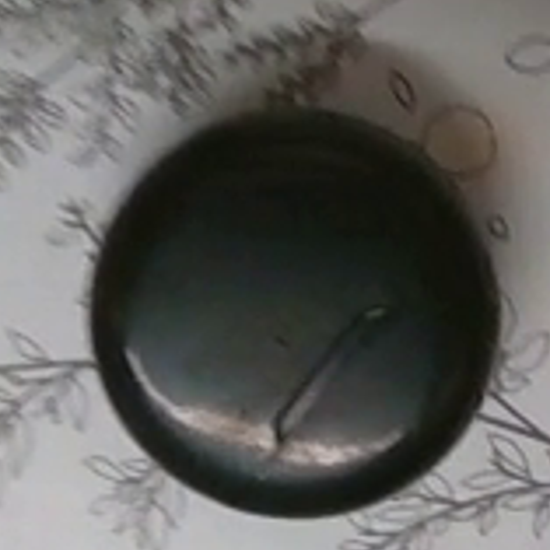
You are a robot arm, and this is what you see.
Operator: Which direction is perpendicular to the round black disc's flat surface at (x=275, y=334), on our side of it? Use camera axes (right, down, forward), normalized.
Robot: (-0.09, 0.15, -0.98)
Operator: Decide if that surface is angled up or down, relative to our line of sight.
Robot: Down.
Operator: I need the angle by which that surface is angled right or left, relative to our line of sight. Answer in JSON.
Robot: {"direction": "left", "degrees": 5}
